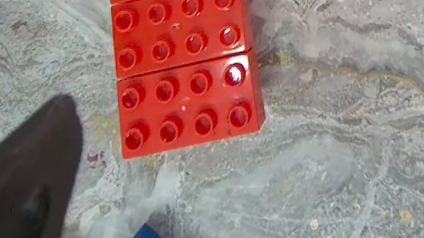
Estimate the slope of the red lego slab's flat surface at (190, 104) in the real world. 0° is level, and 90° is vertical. 0°
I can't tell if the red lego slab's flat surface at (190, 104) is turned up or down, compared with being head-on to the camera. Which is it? Down
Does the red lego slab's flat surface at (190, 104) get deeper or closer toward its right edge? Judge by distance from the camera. Closer
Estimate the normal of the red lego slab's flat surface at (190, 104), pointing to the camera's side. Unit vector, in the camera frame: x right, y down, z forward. (-0.24, 0.22, -0.95)
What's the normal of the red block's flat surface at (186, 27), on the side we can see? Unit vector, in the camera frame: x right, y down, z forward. (-0.24, 0.22, -0.94)
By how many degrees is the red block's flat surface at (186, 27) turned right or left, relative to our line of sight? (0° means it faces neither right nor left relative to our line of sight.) 17° left
